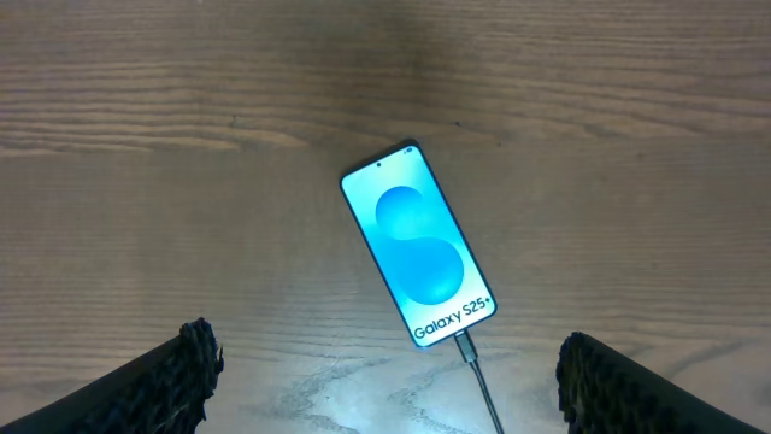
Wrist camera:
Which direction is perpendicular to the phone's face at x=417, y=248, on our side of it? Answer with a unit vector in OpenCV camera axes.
[-0.02, -0.07, -1.00]

